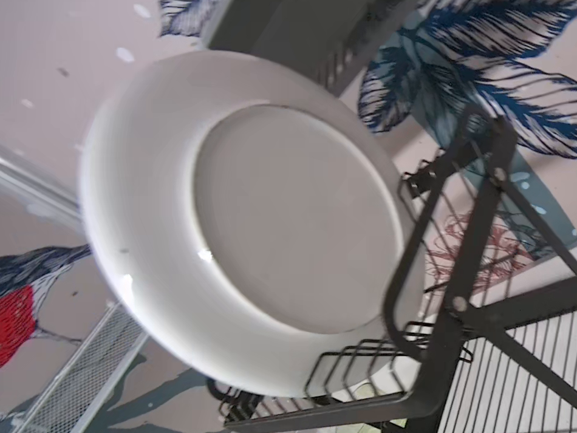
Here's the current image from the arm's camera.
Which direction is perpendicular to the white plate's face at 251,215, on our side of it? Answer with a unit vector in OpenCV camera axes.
(0.43, -0.30, -0.85)

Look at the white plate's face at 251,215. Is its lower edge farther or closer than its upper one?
closer

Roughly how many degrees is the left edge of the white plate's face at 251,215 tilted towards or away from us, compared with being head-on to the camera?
towards us by 23°

